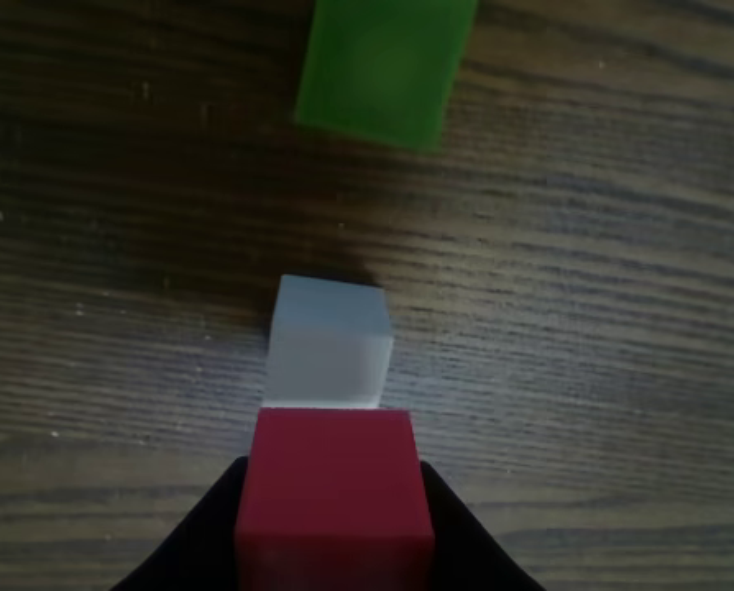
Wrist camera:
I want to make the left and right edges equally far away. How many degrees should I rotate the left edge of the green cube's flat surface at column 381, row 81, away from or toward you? turn it toward me by 1°
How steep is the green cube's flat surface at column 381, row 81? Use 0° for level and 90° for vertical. 7°
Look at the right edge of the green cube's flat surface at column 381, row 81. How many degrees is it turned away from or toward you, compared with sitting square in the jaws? toward me by 3°
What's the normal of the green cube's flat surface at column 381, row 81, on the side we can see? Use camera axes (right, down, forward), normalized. [-0.05, 0.36, -0.93]
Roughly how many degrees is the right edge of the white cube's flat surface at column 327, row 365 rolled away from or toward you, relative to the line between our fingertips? away from me by 1°
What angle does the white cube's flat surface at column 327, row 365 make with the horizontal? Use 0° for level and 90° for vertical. 4°
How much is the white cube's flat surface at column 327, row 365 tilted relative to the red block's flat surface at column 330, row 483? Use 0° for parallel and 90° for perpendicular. 81°
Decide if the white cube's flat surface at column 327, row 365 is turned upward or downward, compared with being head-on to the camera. downward
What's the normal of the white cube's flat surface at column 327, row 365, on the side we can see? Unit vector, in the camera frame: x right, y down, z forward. [0.02, 0.35, -0.94]
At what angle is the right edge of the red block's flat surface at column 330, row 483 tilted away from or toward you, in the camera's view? away from me by 3°
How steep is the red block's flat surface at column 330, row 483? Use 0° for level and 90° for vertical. 84°
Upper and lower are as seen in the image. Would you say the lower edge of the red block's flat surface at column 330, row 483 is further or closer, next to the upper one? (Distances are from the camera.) closer
